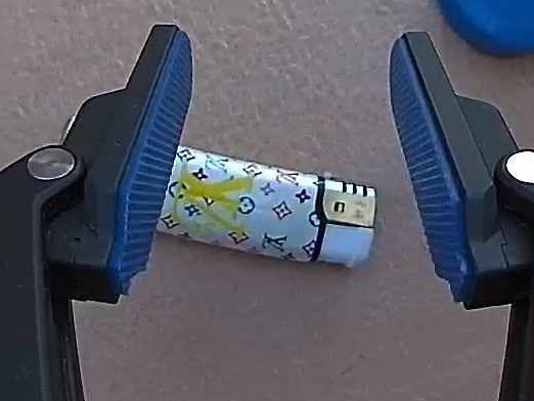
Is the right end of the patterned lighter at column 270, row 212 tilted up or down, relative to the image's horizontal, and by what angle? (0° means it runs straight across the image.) down by 9 deg
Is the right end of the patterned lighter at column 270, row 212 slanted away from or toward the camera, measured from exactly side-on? away
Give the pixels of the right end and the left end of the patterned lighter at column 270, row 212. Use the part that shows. column 374, row 226 and column 166, row 192
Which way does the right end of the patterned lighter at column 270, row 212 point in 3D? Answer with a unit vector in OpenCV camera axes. (0.97, 0.17, 0.16)
